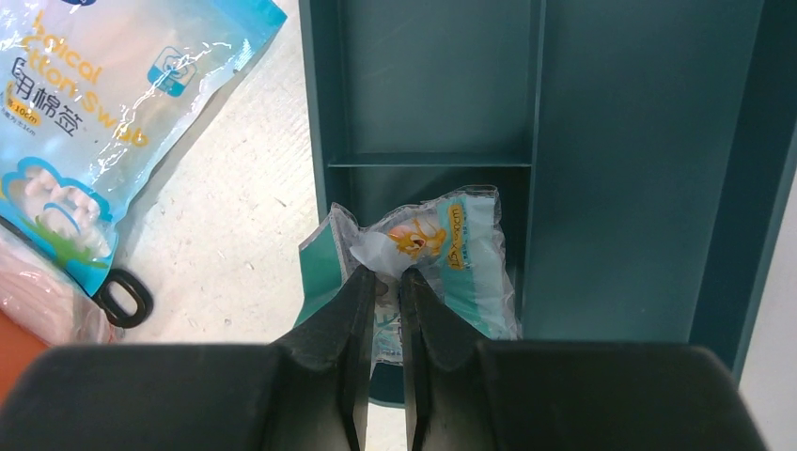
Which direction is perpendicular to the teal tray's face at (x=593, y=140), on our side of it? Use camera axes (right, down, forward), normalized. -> (-0.17, 0.30, -0.94)
